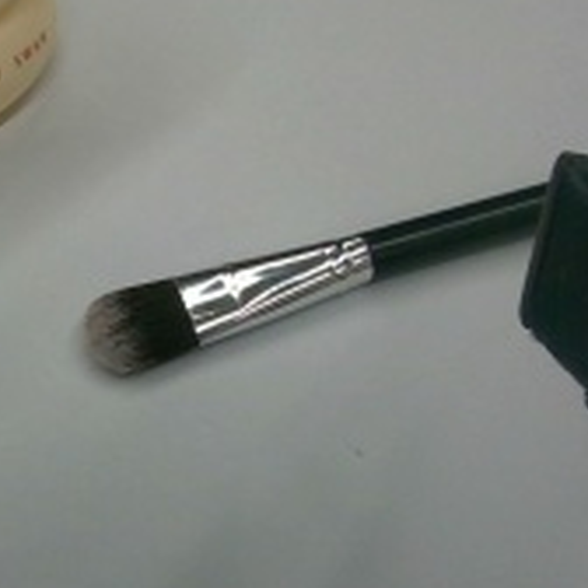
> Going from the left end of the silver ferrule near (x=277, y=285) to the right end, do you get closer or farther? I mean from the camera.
Farther
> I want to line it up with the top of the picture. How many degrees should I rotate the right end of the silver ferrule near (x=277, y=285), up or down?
Turn it 17 degrees down
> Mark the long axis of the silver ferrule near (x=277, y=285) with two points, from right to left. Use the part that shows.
(x=370, y=257) and (x=186, y=313)
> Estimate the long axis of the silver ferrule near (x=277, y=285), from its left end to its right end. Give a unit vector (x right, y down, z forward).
(0.87, -0.28, 0.41)
